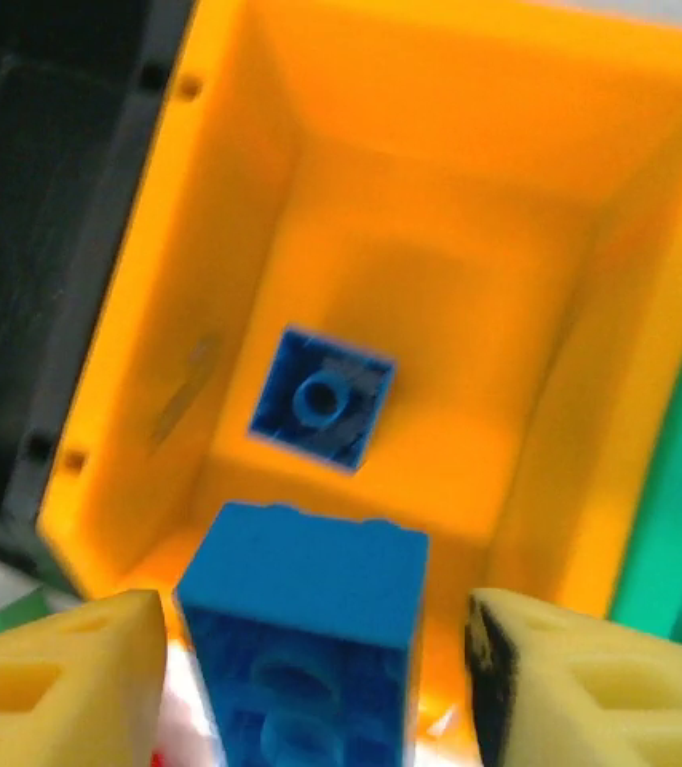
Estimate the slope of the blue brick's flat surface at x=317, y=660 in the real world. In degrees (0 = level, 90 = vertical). 34°
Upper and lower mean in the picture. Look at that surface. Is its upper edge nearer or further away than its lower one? nearer
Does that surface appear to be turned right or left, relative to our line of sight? left
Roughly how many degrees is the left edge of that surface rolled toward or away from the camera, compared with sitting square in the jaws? 15° away
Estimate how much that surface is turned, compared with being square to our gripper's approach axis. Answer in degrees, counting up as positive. -8
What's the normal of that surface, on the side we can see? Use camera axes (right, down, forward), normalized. x=-0.21, y=0.55, z=-0.81
